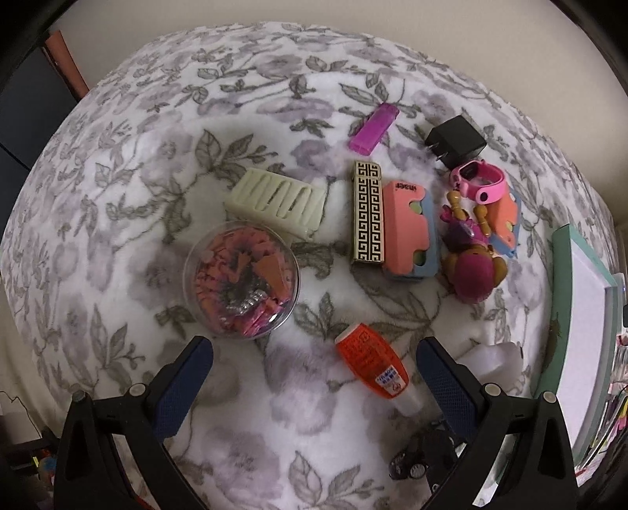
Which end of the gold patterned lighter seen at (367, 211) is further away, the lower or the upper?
The upper end.

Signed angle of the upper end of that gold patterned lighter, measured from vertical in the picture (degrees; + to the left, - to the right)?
2

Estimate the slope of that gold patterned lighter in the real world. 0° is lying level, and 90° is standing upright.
2°.

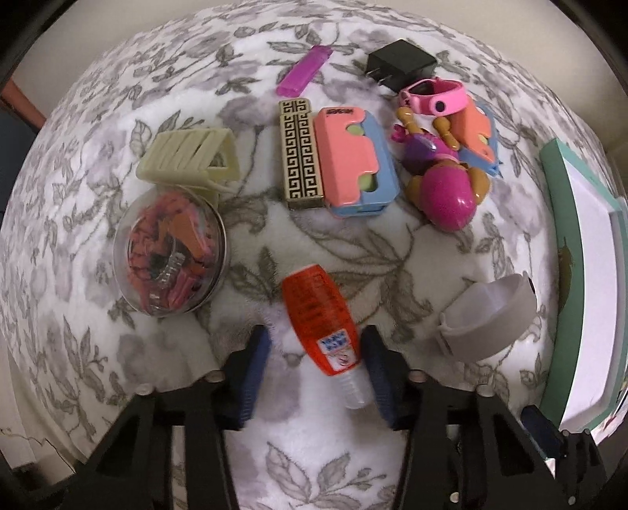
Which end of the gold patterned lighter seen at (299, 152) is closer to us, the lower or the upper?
The lower end.

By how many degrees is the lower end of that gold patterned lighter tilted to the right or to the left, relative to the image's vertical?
7° to the right.

